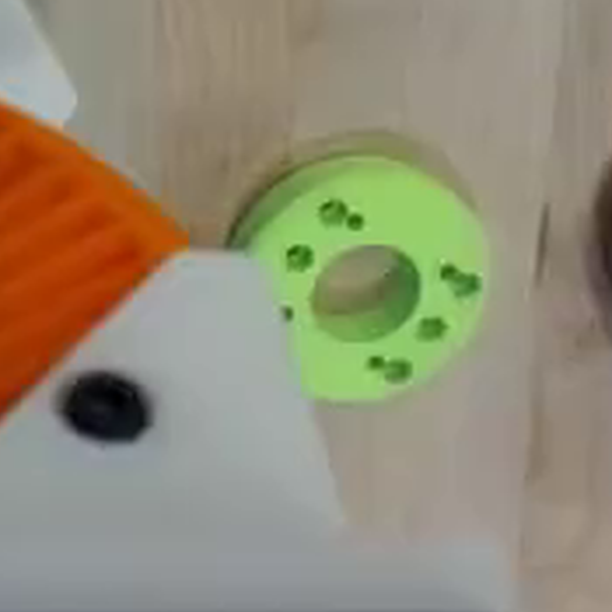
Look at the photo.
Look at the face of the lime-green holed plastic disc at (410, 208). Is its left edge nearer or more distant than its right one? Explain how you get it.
Normal (right, down, forward): (0.34, 0.47, -0.81)
Result: nearer
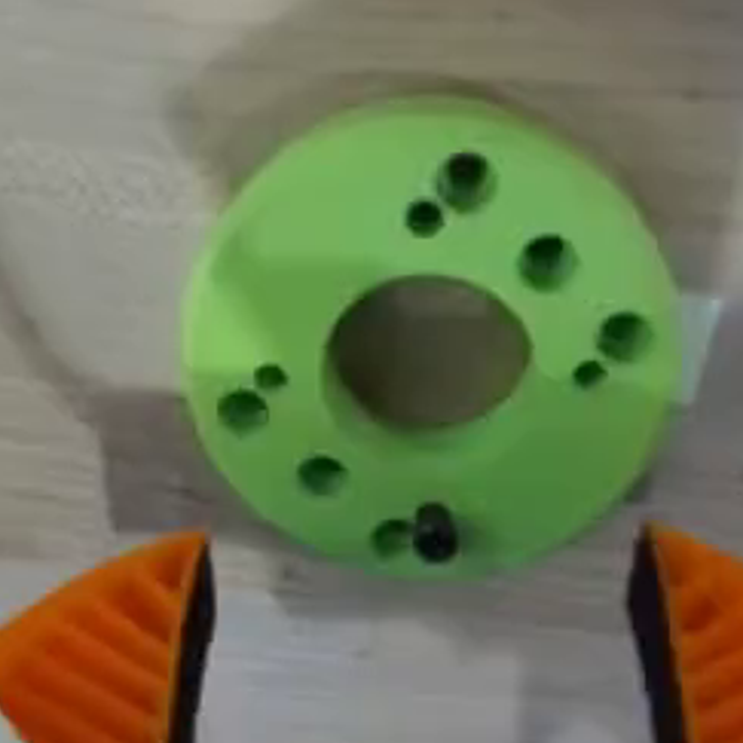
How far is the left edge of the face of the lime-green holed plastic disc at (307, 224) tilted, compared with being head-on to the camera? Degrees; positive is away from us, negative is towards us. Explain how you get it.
Normal (right, down, forward): (-0.07, 0.39, -0.92)
Result: 7
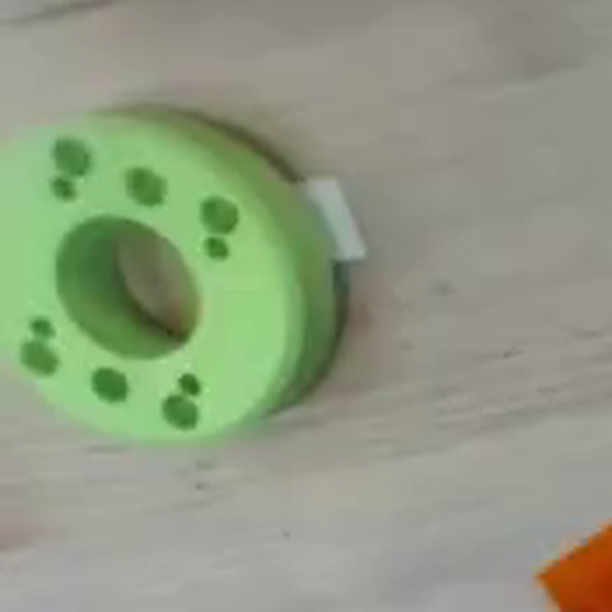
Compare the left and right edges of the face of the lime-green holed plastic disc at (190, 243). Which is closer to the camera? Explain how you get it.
Normal (right, down, forward): (-0.56, 0.22, -0.80)
Result: right
